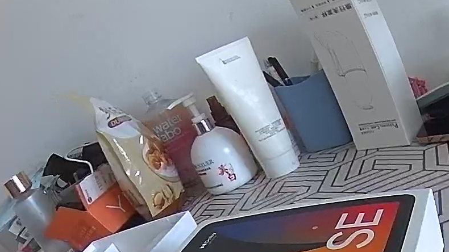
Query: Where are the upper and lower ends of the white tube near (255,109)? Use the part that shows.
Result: (223,45) and (285,174)
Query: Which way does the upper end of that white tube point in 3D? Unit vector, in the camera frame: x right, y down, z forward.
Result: x=-0.42, y=-0.90, z=-0.05
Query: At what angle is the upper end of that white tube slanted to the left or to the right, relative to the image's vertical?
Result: 25° left.
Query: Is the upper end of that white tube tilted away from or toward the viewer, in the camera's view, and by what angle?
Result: 3° toward.
